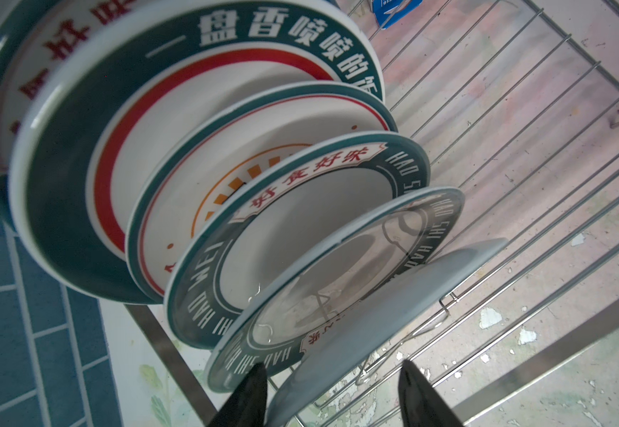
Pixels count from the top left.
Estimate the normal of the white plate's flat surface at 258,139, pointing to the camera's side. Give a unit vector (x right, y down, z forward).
[0.37, 0.72, -0.59]
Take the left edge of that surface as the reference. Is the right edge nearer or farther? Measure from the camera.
farther
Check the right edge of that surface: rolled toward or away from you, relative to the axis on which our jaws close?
away
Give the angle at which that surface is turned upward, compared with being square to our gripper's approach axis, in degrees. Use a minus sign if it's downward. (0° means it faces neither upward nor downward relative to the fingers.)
-30
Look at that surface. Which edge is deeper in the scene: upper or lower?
lower
